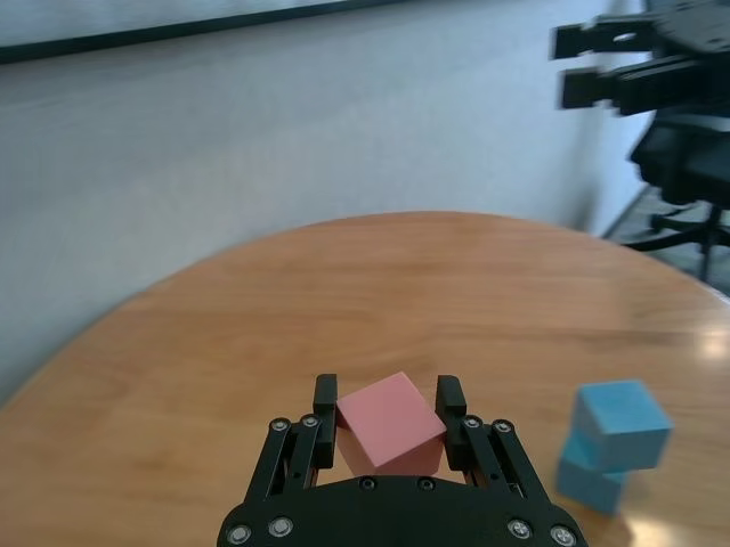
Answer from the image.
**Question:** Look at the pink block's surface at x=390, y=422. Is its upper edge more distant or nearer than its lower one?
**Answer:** More distant

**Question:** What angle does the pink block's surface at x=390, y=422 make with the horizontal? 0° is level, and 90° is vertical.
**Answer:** 7 deg

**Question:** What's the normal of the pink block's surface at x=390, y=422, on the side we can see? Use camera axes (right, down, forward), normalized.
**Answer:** (-0.03, -0.82, -0.57)

